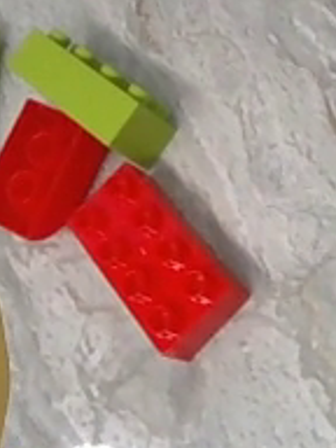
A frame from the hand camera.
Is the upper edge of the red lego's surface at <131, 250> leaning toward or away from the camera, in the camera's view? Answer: away from the camera
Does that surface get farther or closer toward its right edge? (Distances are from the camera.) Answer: closer
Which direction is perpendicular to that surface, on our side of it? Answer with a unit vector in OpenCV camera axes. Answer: (-0.42, -0.21, -0.88)
